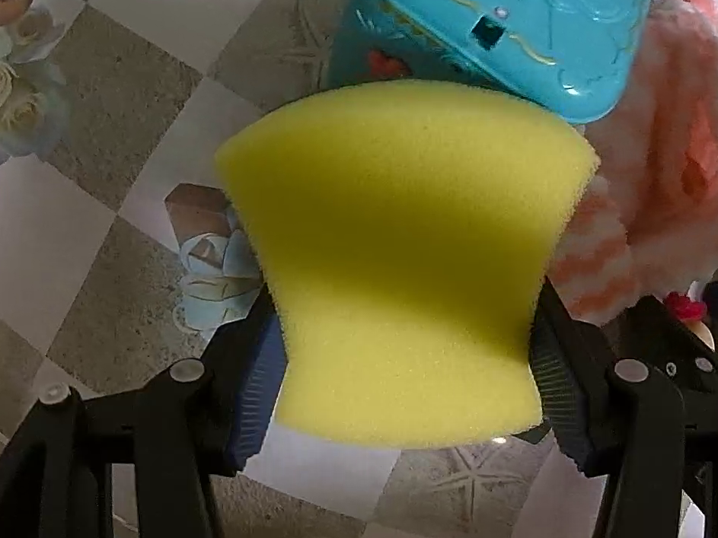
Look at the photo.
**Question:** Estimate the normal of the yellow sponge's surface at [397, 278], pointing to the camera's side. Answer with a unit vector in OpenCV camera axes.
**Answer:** [-0.09, 0.49, -0.87]

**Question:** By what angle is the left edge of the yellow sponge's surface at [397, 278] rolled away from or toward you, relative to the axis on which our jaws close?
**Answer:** away by 1°

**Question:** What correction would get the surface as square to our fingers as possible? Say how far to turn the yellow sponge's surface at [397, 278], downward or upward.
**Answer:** turn it up by 1°

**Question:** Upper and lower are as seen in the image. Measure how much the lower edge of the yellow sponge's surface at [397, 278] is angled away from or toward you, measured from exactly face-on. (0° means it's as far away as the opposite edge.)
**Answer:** away by 31°

